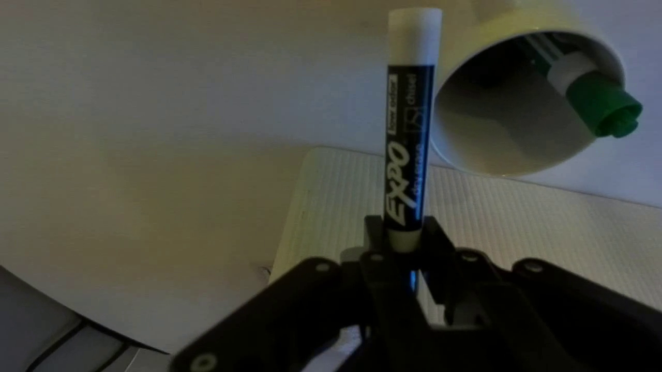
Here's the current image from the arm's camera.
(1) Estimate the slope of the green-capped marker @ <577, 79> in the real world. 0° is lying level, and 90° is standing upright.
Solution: 69 degrees
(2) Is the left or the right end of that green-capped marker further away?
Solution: left
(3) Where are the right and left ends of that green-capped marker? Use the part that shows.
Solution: <631, 132> and <527, 30>
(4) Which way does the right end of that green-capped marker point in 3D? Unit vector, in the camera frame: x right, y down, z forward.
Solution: x=0.26, y=0.78, z=-0.58
